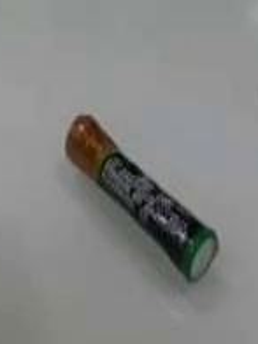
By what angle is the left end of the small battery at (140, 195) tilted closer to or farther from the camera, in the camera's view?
38 degrees farther
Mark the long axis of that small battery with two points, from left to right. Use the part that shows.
(69, 127) and (210, 264)
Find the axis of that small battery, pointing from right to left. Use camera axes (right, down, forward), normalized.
x=-0.63, y=-0.45, z=0.63
